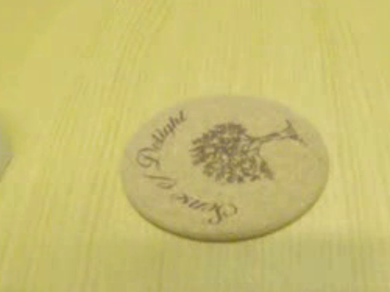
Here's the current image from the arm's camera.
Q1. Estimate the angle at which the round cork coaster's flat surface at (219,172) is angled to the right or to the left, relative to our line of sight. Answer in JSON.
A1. {"direction": "left", "degrees": 4}

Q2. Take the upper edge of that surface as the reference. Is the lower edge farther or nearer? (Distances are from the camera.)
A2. nearer

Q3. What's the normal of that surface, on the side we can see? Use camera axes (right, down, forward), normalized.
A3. (-0.10, -0.69, -0.72)

